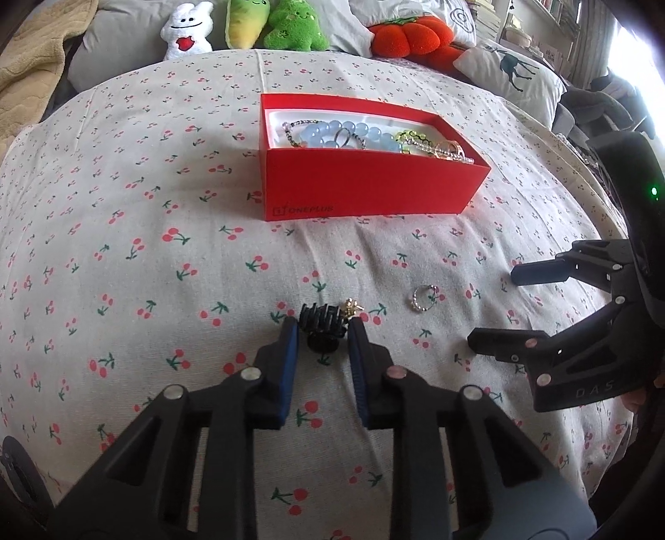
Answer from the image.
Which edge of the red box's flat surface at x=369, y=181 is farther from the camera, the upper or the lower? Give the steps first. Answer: Normal (right, down, forward): x=0.25, y=0.83, z=-0.50
Result: lower
